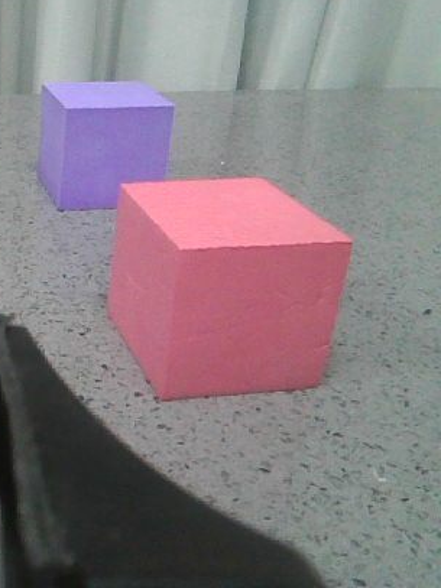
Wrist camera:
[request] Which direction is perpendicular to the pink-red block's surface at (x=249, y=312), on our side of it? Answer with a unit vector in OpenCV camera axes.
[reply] [0.39, 0.49, -0.78]
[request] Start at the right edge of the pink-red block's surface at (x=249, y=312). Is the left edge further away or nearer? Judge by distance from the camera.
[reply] nearer
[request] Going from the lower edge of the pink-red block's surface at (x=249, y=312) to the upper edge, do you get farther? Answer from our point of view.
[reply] no
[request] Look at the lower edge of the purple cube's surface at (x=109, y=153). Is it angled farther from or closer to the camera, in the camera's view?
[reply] farther
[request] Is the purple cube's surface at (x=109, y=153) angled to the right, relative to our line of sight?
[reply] yes
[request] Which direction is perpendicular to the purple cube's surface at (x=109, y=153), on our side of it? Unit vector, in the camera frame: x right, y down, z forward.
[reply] [0.38, 0.49, -0.78]
